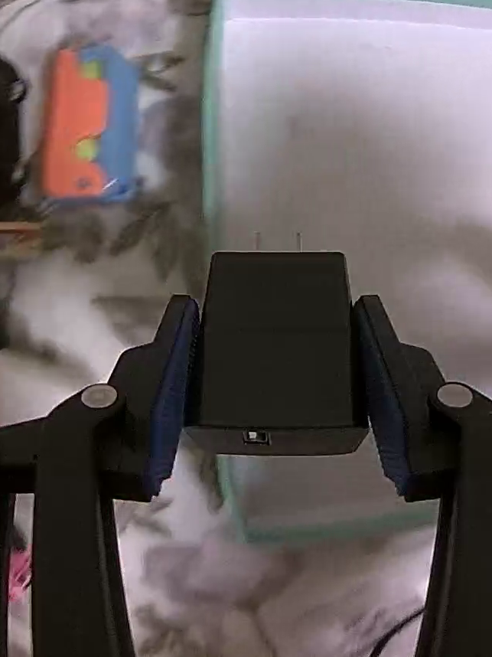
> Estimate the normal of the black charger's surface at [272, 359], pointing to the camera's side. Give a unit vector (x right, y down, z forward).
x=-0.08, y=-0.36, z=-0.93
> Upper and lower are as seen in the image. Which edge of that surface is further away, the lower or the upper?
the upper edge
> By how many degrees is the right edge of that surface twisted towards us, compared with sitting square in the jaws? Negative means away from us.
3
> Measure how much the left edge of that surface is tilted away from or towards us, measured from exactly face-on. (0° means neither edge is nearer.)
2° away from us
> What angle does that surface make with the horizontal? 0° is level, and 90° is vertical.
22°
